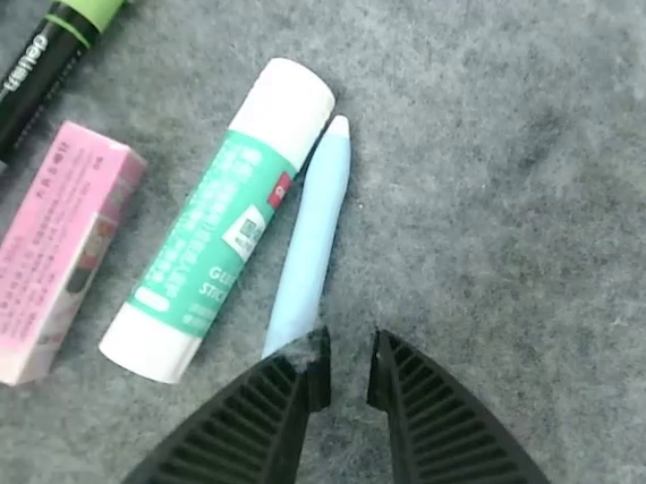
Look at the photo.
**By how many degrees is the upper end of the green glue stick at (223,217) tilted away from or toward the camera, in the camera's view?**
6° away from the camera

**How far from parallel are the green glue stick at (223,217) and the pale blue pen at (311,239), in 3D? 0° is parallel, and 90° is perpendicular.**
14°

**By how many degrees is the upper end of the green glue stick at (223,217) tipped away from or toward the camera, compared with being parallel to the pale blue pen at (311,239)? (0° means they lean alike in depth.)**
1° toward the camera

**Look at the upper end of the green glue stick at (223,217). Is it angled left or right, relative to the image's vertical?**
Right

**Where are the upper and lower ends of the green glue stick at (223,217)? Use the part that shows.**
(307,69) and (135,372)

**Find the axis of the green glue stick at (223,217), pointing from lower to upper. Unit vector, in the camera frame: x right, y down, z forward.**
(0.46, -0.87, 0.14)

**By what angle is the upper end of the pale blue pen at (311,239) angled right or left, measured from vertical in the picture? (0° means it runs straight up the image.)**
14° right

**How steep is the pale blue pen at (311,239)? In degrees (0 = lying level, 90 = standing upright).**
1°

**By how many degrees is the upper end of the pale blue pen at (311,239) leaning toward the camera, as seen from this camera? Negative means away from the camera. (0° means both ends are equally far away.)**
-7

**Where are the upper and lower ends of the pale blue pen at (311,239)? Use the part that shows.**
(342,116) and (280,361)

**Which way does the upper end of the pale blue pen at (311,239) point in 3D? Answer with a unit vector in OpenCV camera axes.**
(0.24, -0.96, 0.11)

